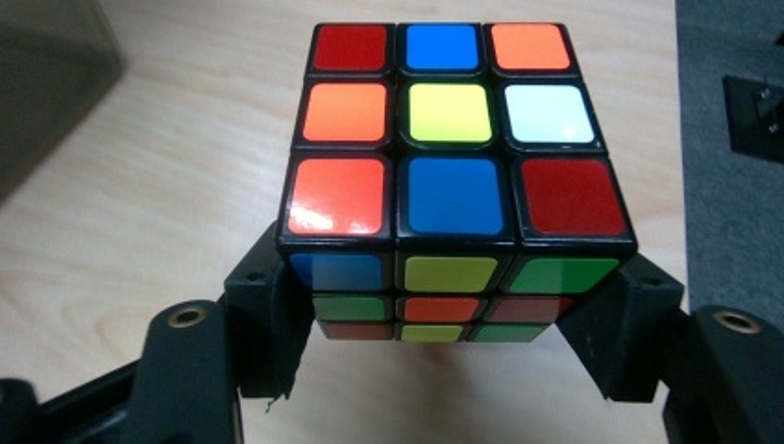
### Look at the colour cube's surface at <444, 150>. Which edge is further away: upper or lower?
Upper

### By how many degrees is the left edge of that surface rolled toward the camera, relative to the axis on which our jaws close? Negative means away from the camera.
-1

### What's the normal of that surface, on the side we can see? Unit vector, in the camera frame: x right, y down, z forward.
(-0.01, -0.45, -0.89)

